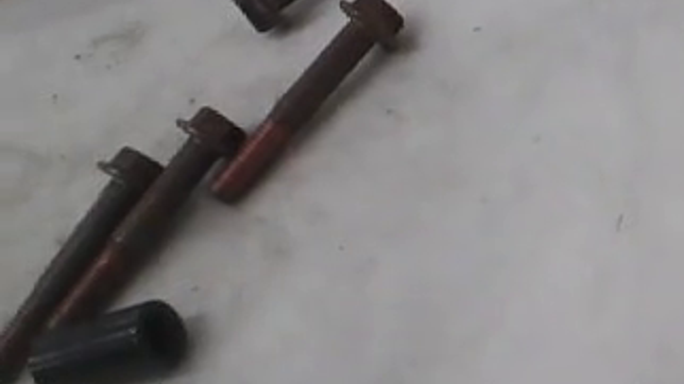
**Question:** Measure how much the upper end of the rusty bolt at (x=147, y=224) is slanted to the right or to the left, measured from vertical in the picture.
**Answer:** Right by 37 deg.

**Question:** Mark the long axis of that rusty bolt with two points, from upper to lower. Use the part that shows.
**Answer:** (x=227, y=119) and (x=62, y=336)

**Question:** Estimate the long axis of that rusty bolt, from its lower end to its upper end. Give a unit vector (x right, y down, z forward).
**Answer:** [0.54, -0.83, 0.13]

